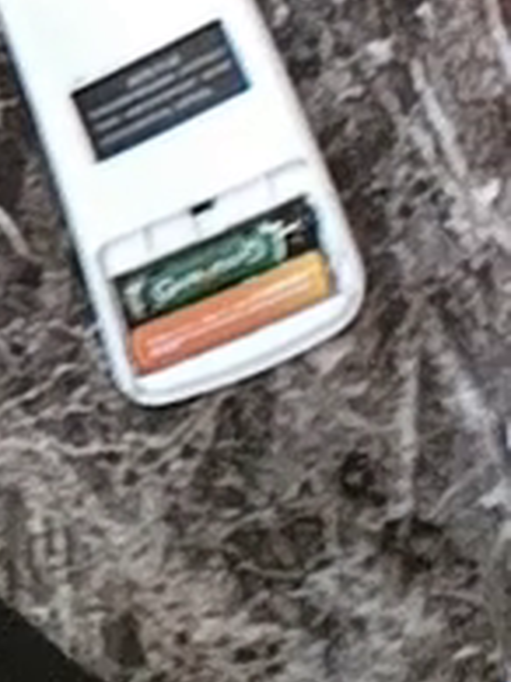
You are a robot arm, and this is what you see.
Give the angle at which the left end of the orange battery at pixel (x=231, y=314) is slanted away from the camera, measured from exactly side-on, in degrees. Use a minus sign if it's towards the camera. -3
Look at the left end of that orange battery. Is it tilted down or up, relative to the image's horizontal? Down.
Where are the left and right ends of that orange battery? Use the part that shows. (x=132, y=354) and (x=329, y=270)
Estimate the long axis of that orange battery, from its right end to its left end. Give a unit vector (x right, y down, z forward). x=-0.94, y=0.34, z=-0.06
